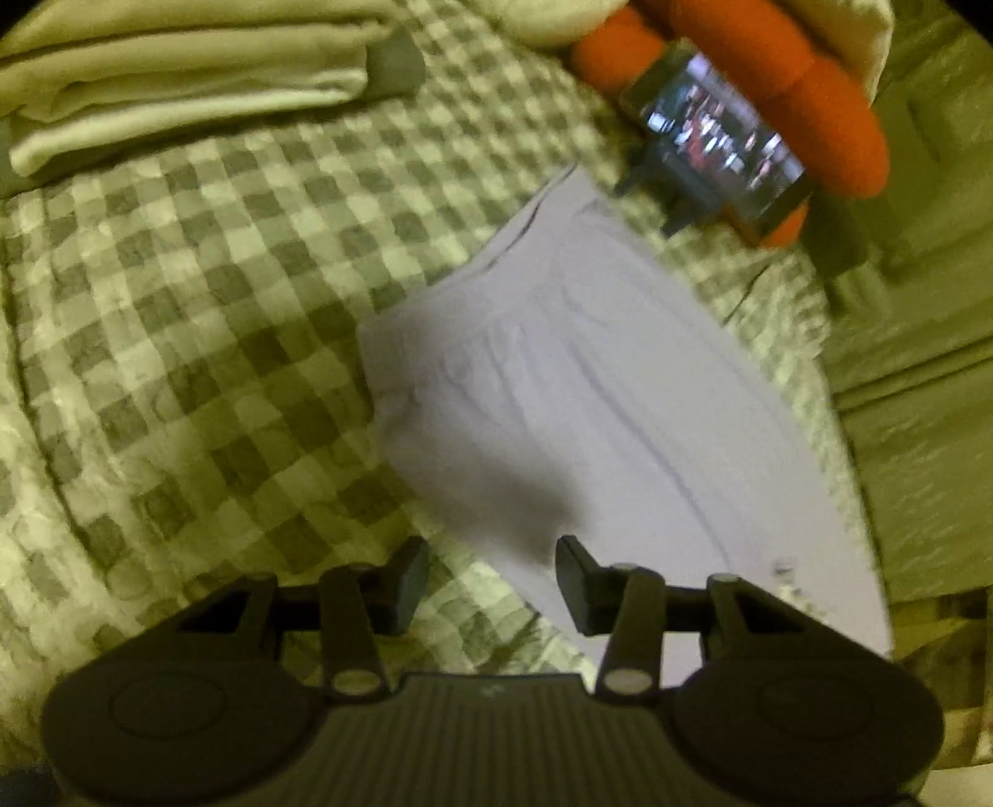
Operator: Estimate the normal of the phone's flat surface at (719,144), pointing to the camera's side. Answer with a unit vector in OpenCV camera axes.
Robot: [-0.08, 0.56, -0.82]
